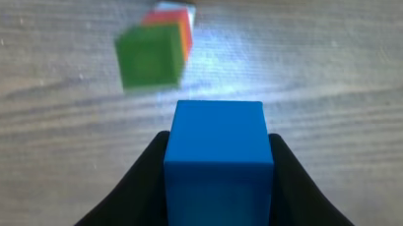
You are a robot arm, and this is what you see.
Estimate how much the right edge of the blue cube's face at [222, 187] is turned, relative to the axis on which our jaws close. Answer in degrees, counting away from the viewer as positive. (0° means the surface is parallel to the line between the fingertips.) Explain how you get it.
Normal (right, down, forward): x=-0.05, y=0.46, z=-0.88
Line between the fingertips: x=1.00, y=0.03, z=-0.05
Result: 1
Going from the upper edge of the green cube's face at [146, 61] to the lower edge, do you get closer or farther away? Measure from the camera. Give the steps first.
Normal (right, down, forward): x=-0.01, y=0.43, z=-0.90
Result: farther away
